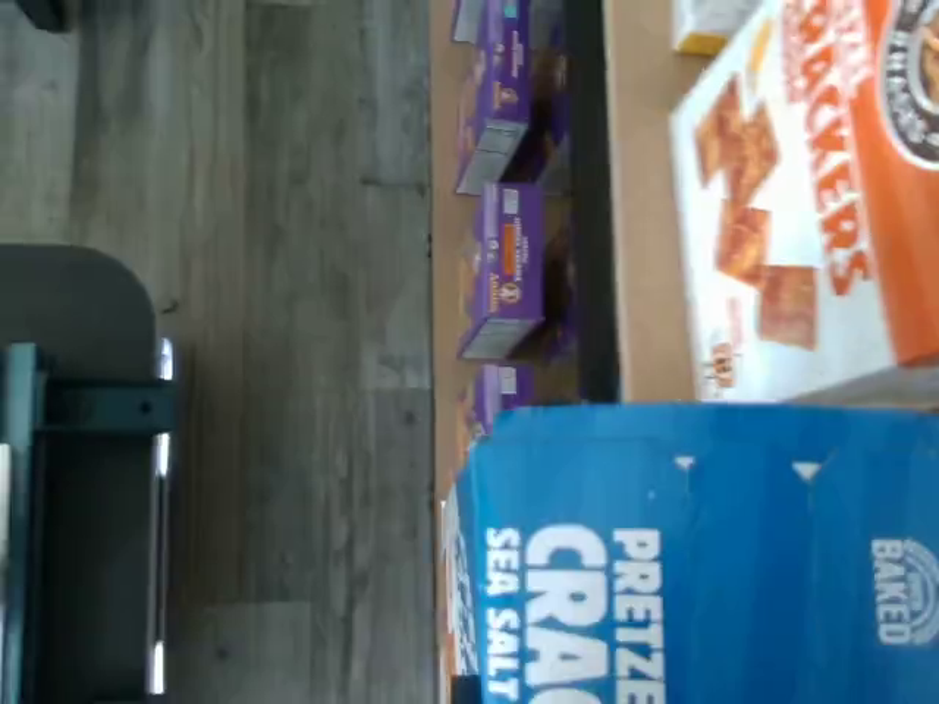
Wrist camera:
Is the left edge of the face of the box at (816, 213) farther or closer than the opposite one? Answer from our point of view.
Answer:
Farther.
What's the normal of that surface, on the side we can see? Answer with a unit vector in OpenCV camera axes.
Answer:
[-0.99, 0.04, -0.16]
